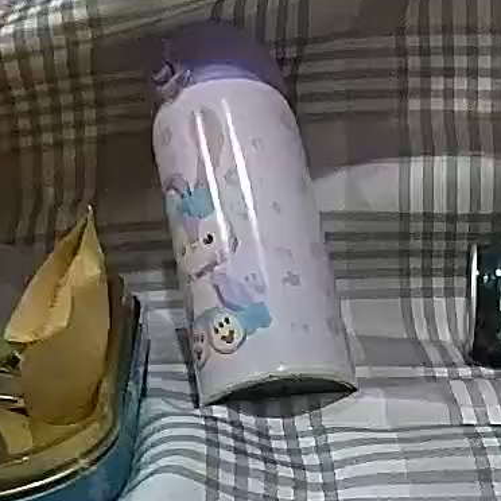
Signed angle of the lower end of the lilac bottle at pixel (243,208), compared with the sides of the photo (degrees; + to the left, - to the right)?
-13
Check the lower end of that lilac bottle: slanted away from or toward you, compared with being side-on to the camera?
Toward
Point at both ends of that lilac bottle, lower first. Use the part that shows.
(283,397) and (197,23)
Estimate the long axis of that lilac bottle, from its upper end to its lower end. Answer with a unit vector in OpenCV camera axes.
(0.17, 0.86, -0.48)
